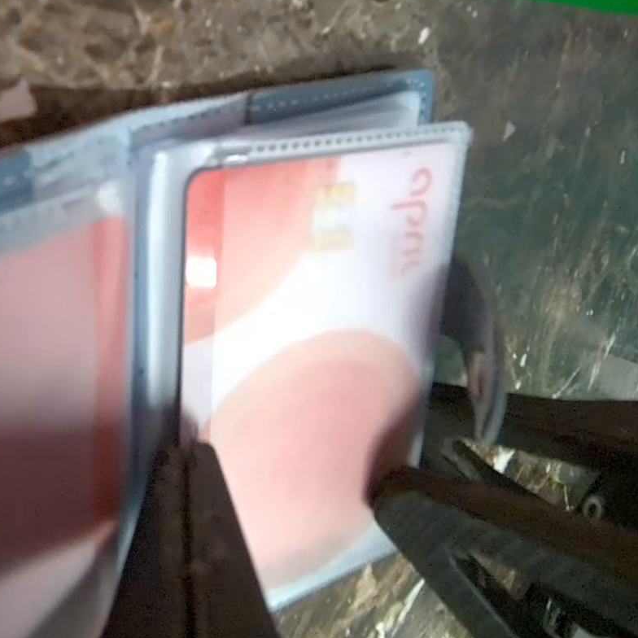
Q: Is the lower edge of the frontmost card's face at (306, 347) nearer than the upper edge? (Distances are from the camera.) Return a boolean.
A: false
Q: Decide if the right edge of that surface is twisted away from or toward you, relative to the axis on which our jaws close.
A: away
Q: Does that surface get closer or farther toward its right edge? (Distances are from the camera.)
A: farther
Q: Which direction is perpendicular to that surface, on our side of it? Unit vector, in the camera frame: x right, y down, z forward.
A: (0.56, 0.42, -0.71)
